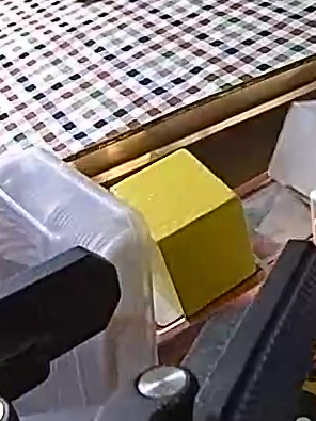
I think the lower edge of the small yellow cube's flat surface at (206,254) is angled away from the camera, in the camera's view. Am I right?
yes
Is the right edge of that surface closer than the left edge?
no
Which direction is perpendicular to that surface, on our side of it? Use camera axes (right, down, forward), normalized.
[0.47, 0.47, -0.75]
